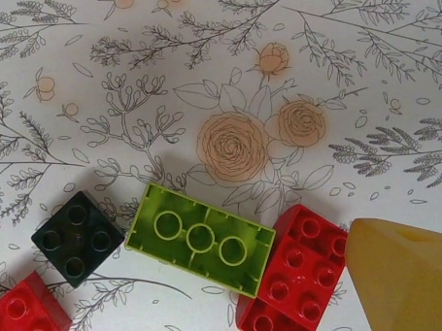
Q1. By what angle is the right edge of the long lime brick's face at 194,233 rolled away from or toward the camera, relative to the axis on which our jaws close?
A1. away by 5°

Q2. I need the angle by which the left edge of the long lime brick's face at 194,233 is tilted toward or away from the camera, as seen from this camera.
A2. toward by 10°

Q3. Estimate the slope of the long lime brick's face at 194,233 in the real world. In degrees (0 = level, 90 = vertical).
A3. 5°

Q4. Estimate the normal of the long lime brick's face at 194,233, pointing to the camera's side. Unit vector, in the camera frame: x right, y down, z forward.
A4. [0.24, -0.12, -0.96]

